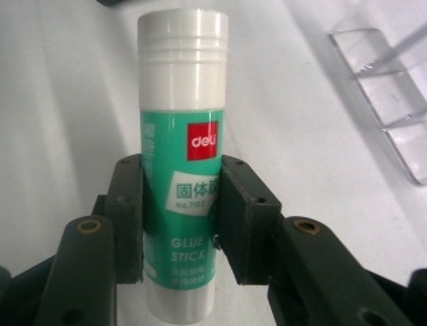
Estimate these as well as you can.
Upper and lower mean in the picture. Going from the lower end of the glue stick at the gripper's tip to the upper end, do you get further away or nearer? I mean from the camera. nearer
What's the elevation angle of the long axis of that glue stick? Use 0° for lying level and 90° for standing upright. 31°
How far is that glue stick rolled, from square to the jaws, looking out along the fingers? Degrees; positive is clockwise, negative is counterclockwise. -1
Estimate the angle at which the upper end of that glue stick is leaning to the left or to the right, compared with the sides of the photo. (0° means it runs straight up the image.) 0°
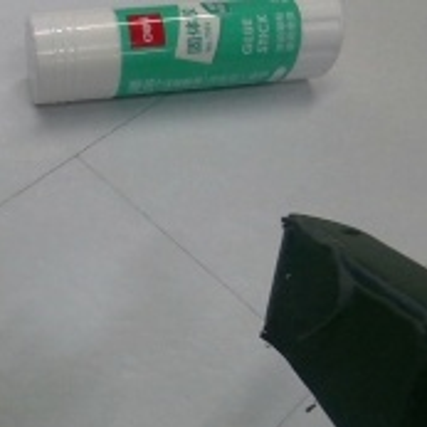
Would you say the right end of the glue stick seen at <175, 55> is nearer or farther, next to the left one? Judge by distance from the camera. farther
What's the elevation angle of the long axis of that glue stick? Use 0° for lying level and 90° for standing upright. 1°
